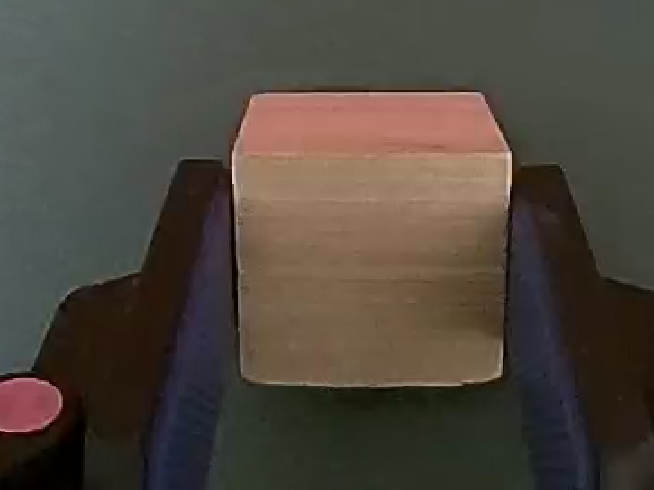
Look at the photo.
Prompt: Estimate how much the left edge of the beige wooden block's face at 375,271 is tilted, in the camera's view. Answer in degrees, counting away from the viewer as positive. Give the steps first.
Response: Normal (right, down, forward): x=-0.04, y=0.47, z=-0.88
Result: 0

